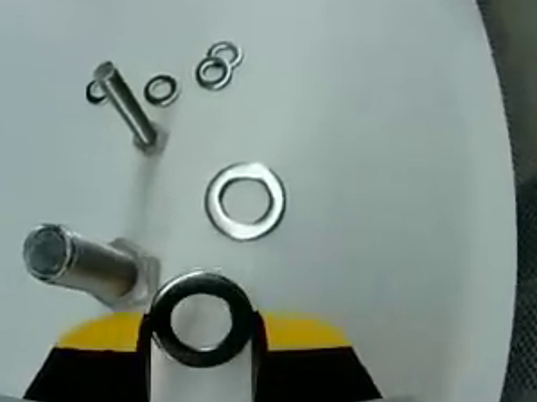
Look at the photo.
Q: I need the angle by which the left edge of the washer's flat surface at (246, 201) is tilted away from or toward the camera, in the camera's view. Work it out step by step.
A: Normal (right, down, forward): x=-0.02, y=-0.30, z=-0.95
Result: away from the camera by 4°
